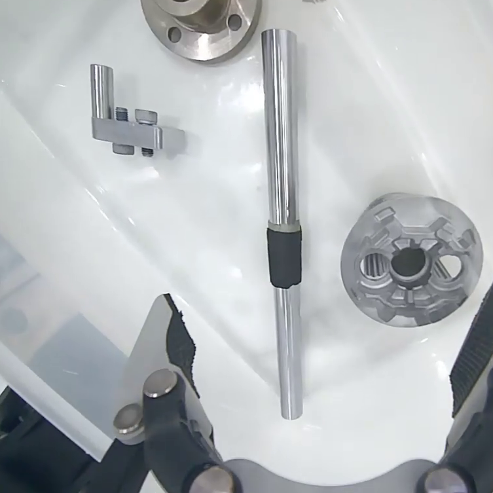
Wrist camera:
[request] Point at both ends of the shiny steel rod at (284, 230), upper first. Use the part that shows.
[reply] (278, 29) and (292, 419)
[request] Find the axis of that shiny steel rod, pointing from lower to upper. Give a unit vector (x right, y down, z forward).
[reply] [-0.08, -0.93, -0.35]
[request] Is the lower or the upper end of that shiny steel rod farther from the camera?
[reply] The lower end.
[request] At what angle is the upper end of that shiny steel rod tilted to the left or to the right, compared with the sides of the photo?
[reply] To the left by 2°.
